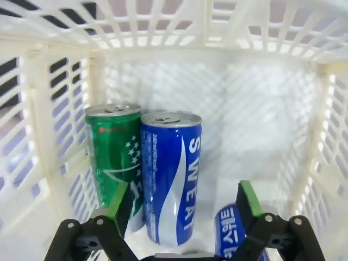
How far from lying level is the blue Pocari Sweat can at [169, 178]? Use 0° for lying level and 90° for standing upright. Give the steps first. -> Ends: upper [170, 111]; lower [168, 246]
Axis, lower to upper (right, down, forward): x=0.02, y=-0.96, z=-0.27
Up: x=-0.14, y=0.30, z=-0.94
Result: 2 deg
